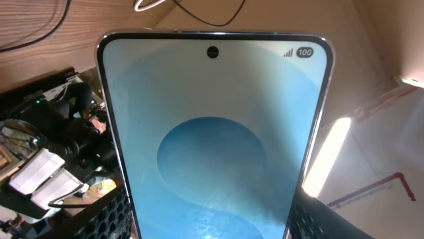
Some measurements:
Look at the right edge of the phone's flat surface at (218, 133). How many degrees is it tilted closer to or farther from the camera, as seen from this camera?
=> 0 degrees.
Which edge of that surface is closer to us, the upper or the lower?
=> Upper.
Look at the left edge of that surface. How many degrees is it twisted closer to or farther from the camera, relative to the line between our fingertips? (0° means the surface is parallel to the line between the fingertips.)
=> Farther by 1 degree.
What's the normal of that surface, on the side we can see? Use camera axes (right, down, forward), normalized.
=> (-0.02, 0.42, -0.91)
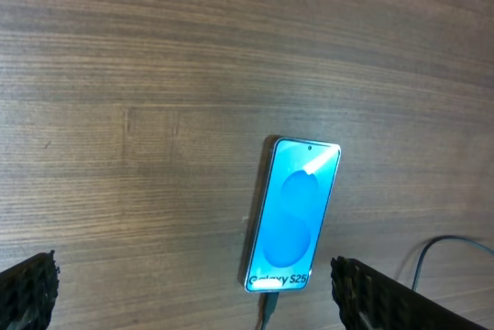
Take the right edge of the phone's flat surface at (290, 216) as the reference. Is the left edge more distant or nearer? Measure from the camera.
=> Nearer.
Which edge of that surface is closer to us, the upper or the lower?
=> Upper.
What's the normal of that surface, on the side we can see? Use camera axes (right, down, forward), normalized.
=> (0.42, 0.22, -0.88)
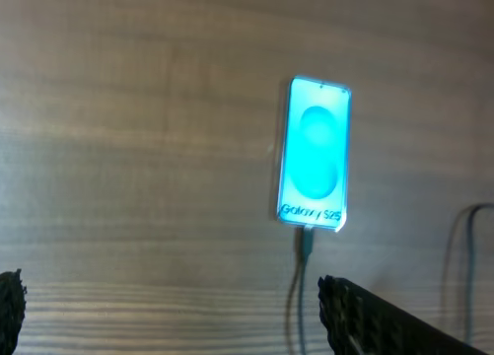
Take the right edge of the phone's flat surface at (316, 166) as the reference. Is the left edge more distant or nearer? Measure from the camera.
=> Nearer.
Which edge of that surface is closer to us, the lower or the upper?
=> Lower.
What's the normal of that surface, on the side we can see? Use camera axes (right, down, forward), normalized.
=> (0.35, -0.11, -0.93)
